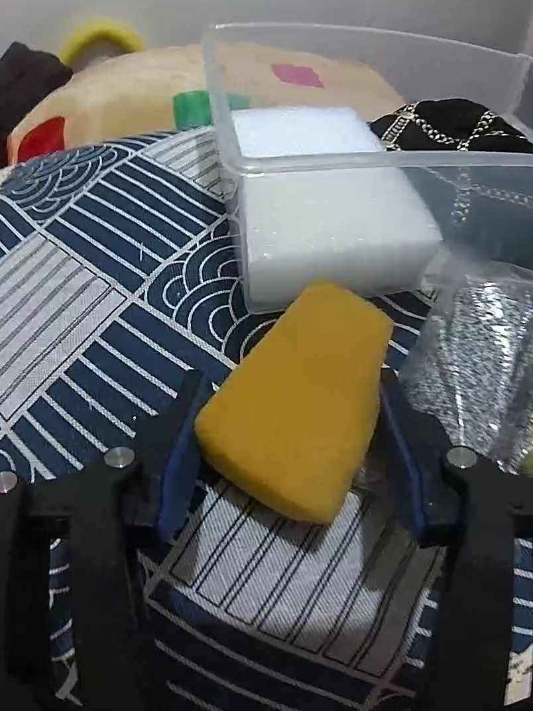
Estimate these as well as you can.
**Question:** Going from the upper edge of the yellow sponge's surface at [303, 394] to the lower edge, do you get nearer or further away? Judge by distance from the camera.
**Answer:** nearer

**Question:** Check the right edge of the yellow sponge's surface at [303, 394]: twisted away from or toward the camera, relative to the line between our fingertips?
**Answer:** away

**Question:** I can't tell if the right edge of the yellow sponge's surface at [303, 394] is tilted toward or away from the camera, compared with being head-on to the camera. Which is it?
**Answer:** away

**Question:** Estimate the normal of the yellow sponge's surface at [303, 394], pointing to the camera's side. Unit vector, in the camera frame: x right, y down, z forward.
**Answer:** [0.14, -0.51, -0.85]

